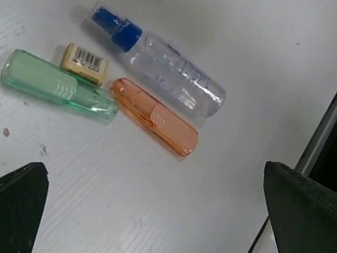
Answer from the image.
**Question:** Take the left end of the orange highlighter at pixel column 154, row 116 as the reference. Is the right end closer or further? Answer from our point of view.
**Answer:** further

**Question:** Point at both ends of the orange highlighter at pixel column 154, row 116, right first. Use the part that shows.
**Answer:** column 193, row 149 and column 113, row 82

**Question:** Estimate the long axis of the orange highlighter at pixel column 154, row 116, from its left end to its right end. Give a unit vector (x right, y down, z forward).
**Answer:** (0.74, 0.62, 0.27)

